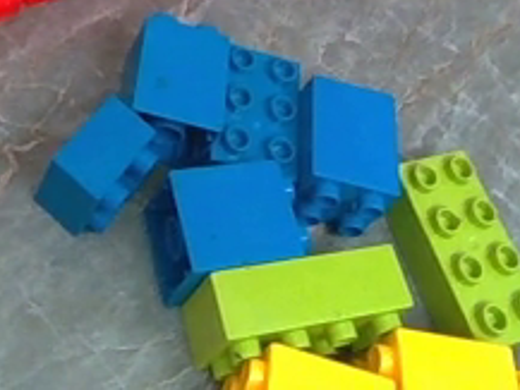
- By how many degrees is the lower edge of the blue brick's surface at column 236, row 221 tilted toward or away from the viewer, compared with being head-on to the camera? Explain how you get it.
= Normal (right, down, forward): [0.34, -0.37, -0.86]
Result: toward the viewer by 21°
